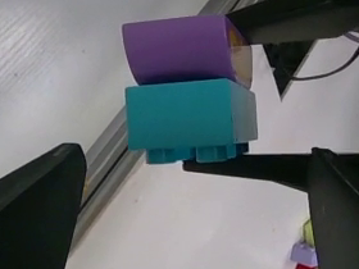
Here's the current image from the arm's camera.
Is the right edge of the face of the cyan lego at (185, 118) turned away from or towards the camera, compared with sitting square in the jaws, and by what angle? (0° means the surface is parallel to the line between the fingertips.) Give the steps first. Normal (right, down, forward): [-0.25, 0.03, -0.97]
Line between the fingertips: [1.00, 0.01, -0.07]
Result: 11 deg towards
